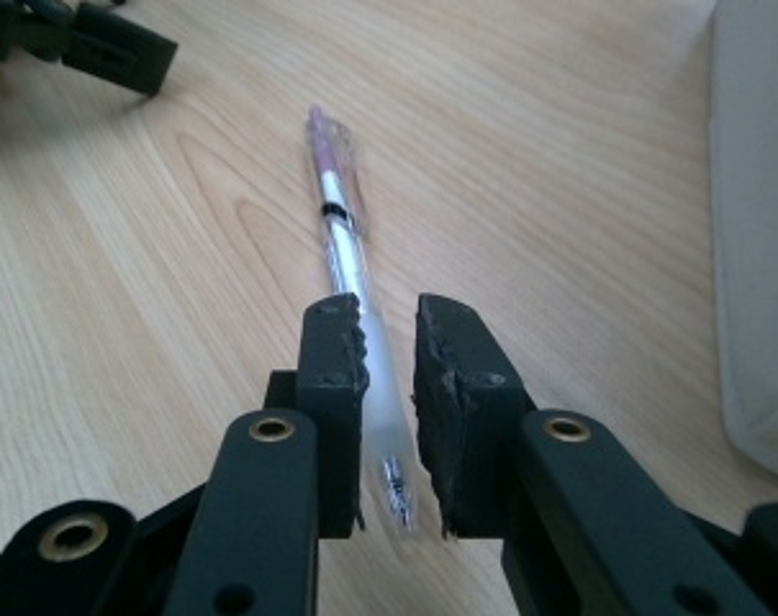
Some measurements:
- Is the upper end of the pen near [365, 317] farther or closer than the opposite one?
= farther
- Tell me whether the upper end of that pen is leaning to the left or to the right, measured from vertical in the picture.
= left
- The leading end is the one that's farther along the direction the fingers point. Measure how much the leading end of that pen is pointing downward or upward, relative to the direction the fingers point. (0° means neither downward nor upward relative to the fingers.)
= up by 38°
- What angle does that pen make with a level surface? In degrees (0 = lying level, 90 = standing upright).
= 2°
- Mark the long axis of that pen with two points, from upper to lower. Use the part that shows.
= [323, 106] and [407, 532]
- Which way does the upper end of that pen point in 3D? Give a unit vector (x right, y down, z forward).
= x=-0.19, y=-0.82, z=0.55
